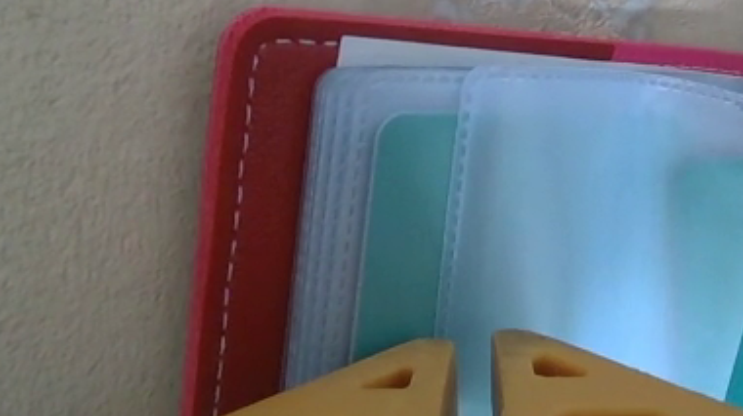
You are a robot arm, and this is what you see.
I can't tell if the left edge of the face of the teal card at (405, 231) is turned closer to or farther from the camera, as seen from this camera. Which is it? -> Closer.
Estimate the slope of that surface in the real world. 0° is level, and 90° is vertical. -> 11°.
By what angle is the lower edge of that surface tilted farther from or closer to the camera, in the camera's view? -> Farther by 20°.
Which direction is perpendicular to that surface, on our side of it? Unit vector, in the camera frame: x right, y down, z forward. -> [0.26, 0.30, -0.92]
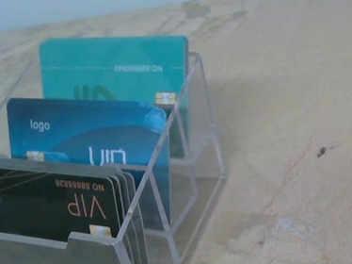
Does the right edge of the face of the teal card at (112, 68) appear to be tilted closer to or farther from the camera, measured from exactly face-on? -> Closer.
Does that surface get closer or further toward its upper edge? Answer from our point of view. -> Further.
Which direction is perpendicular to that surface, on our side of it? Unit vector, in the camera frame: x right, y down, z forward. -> [-0.53, -0.09, -0.84]
